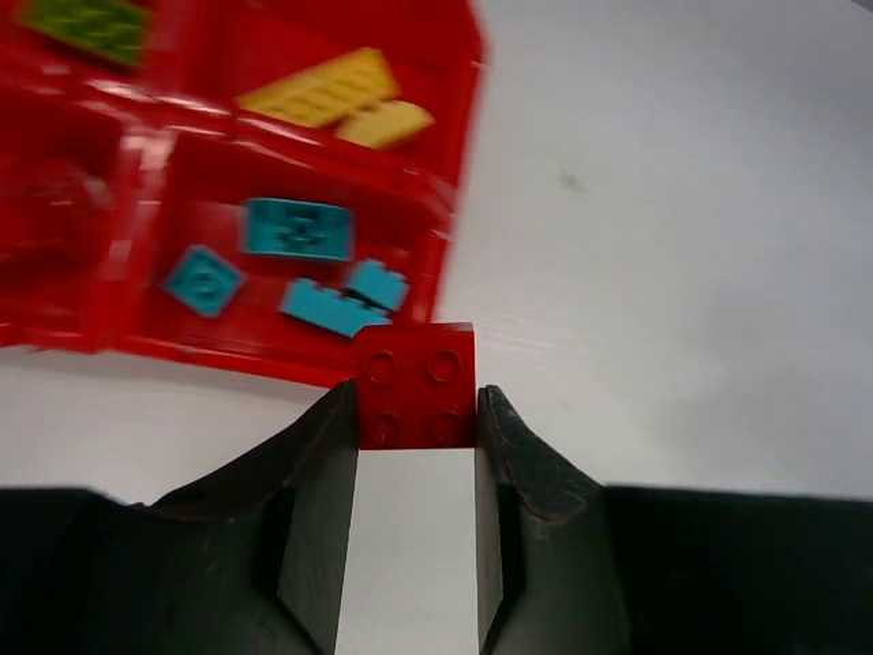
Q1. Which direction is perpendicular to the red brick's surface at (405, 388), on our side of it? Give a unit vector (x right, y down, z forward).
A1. (-0.03, 0.05, -1.00)

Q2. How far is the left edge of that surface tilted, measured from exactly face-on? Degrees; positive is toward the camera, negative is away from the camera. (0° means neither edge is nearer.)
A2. -5

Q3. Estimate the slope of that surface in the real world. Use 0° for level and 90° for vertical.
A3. 23 deg.

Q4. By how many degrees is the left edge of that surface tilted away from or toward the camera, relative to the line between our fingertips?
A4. Away from the camera by 2 deg.

